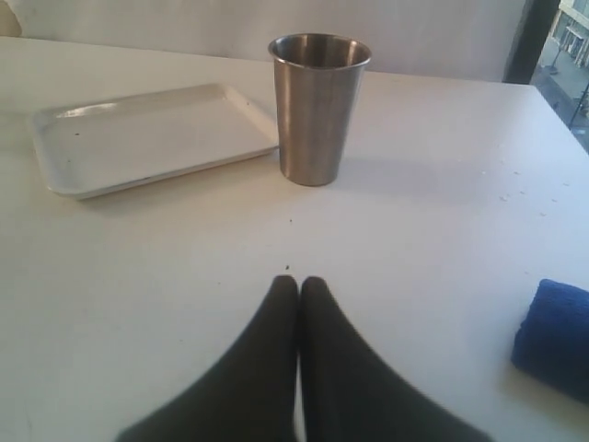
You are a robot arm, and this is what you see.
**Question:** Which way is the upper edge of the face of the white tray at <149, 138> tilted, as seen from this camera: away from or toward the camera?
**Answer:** Away

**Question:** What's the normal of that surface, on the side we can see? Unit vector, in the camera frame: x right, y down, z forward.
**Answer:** x=0.05, y=-0.78, z=-0.63

